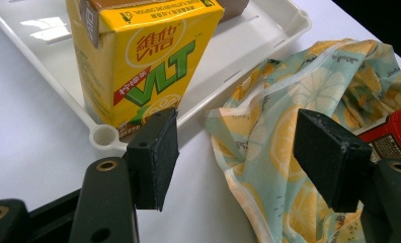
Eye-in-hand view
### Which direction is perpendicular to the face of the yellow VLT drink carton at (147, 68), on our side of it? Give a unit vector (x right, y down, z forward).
(0.63, 0.75, -0.21)

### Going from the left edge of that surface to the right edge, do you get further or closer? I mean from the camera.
further

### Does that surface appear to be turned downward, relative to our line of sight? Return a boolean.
true

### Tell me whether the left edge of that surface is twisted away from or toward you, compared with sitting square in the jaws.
toward me

